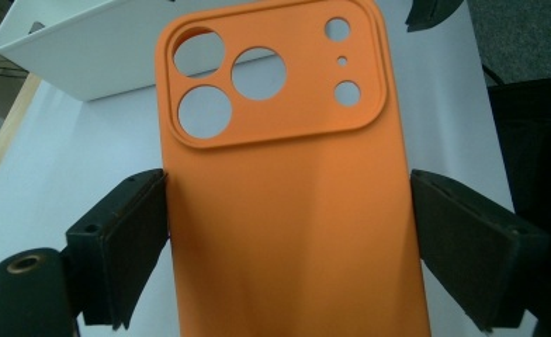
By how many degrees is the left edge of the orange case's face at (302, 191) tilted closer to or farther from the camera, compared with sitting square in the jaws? 4° farther
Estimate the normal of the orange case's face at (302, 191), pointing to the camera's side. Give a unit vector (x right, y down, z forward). x=0.00, y=-0.06, z=-1.00
